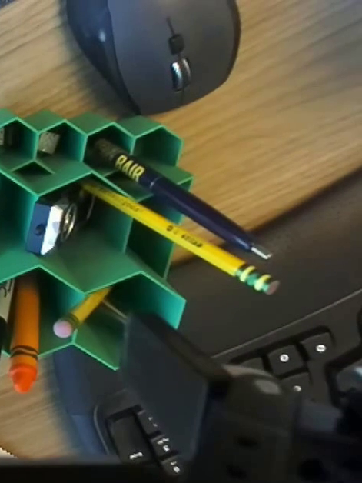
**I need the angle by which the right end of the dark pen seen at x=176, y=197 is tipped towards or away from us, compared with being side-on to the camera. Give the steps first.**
Ends: right x=269, y=257; left x=93, y=142
Axis, left to right (right, down, forward): (0.67, 0.56, -0.49)
Result: towards us by 33°

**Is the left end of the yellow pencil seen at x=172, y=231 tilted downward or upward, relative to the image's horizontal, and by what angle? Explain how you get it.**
Ends: left x=81, y=180; right x=275, y=290
Result: upward by 30°

